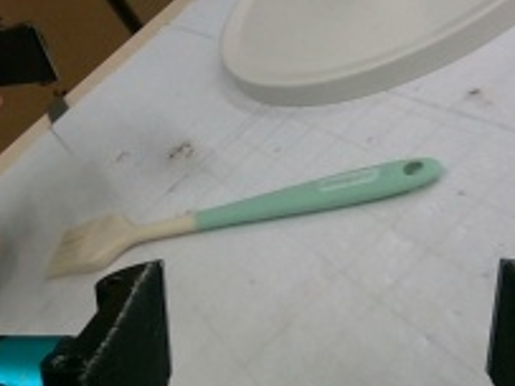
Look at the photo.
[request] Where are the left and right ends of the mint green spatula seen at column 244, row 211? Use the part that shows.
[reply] column 41, row 253 and column 442, row 170
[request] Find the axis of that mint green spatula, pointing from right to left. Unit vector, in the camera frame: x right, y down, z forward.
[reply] (-0.82, 0.19, 0.54)
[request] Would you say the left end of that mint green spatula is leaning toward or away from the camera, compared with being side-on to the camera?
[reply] Away.
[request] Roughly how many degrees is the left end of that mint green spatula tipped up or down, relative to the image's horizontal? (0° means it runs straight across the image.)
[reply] Down by 12 deg.
